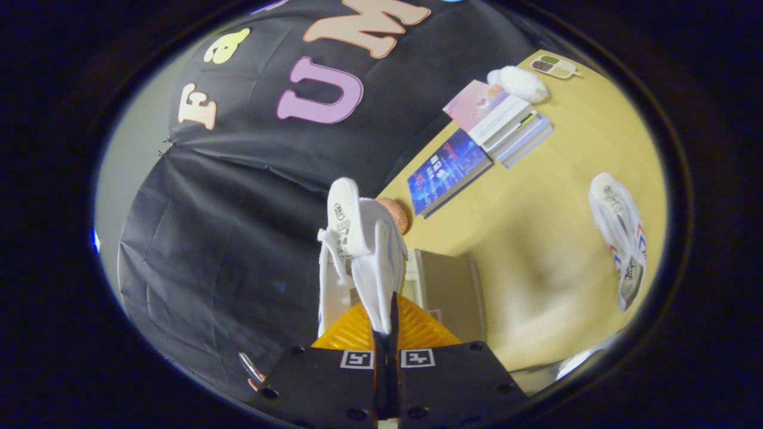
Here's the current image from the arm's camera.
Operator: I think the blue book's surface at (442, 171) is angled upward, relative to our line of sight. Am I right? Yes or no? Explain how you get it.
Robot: Normal (right, down, forward): (-0.84, -0.28, -0.45)
Result: Yes
